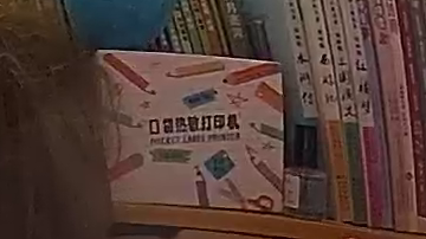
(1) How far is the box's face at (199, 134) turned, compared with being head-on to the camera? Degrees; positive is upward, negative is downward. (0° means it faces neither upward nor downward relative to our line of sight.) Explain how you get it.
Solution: Normal (right, down, forward): [0.22, -0.04, -0.97]
Result: 1
